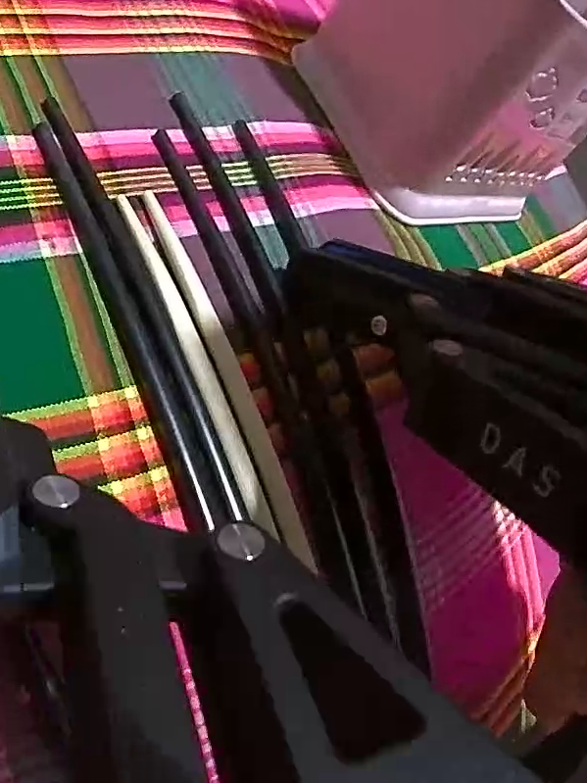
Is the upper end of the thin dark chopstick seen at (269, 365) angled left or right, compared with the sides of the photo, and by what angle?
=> 22 deg left
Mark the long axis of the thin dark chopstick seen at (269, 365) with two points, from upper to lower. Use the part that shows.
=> (156, 132) and (349, 607)
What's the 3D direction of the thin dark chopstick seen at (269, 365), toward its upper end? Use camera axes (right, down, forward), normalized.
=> (-0.41, -0.91, 0.04)
